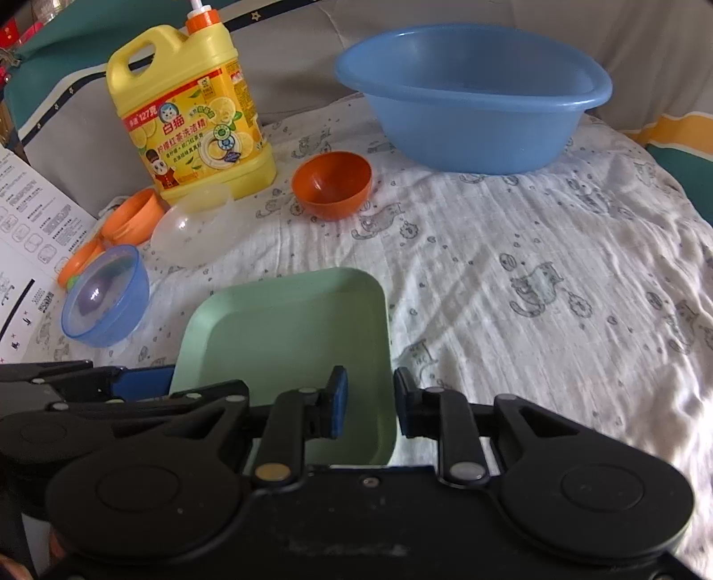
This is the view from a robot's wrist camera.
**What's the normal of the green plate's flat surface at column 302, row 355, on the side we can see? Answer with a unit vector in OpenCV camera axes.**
x=-0.23, y=-0.61, z=-0.75

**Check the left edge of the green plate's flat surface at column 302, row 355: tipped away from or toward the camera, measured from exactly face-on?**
away

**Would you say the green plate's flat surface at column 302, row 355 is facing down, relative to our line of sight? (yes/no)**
no

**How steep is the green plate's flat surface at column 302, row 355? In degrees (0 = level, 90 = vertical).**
0 deg

